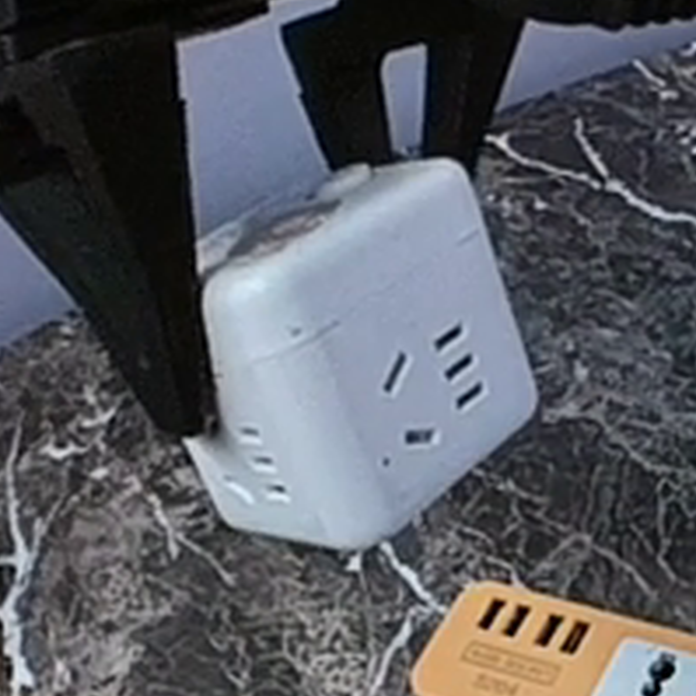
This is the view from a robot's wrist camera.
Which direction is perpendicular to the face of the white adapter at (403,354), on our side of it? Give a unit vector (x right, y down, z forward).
(0.58, 0.02, -0.81)
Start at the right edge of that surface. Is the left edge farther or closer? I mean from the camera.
closer
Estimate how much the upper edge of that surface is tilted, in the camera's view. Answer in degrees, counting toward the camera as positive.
2
